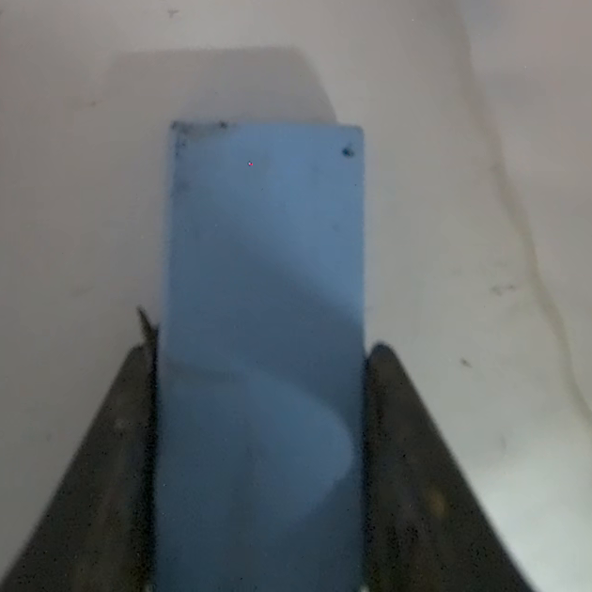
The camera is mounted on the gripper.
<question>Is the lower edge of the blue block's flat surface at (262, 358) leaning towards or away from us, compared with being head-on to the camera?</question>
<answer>Away.</answer>
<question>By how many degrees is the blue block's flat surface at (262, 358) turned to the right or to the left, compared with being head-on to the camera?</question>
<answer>Right by 3°.</answer>
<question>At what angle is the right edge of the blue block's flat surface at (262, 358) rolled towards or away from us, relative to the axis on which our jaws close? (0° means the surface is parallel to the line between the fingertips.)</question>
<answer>Away by 3°.</answer>
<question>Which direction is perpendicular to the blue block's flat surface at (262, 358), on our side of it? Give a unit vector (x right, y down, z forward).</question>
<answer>(0.10, 0.19, -0.98)</answer>
